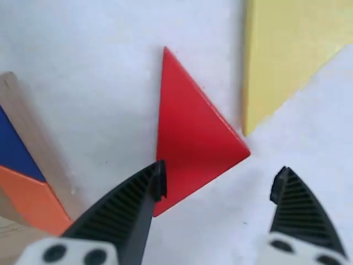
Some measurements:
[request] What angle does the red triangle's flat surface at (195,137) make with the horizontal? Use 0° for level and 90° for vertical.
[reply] 2 degrees
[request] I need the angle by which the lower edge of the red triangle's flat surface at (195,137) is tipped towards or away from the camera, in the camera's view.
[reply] away by 26 degrees
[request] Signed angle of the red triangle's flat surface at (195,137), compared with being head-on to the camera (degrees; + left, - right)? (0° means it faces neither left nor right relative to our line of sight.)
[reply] 2
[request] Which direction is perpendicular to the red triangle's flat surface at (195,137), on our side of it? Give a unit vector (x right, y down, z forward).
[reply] (-0.10, 0.43, -0.90)
